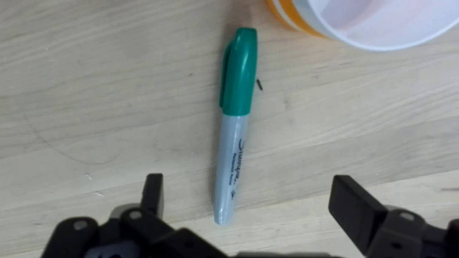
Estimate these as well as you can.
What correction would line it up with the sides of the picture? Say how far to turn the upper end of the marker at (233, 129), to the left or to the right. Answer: Turn it to the left by 6°
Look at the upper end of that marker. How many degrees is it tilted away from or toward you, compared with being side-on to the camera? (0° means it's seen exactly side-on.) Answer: Toward me by 19°
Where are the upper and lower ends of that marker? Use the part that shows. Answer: (244, 27) and (223, 224)
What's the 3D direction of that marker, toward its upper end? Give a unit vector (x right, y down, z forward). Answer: (0.09, -0.95, -0.30)
